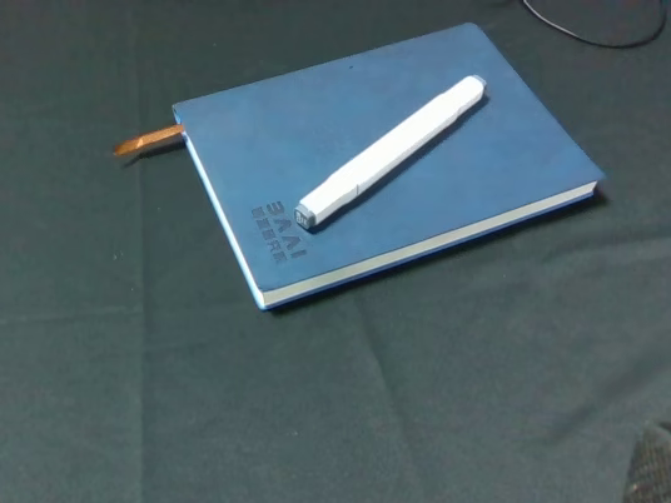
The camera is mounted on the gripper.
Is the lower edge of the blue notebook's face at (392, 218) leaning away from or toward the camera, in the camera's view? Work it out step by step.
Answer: Normal (right, down, forward): [0.05, -0.61, -0.79]
Result: Toward the camera.
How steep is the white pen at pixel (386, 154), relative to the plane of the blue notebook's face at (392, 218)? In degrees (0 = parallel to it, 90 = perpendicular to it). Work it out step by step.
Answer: Ends: right (484, 80); left (296, 221)
Axis, left to right (right, down, forward): [0.69, -0.54, 0.48]
Other normal: [0.05, -0.61, -0.79]
Result: 1°.
